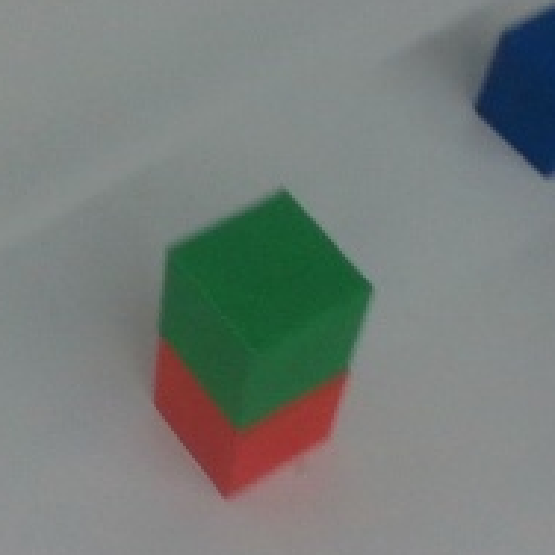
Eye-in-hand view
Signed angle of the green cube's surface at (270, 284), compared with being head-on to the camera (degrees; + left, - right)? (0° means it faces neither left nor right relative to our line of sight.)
-7

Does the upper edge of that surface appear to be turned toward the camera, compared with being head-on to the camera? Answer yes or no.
no

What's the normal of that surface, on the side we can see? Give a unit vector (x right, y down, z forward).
[0.11, -0.52, -0.84]

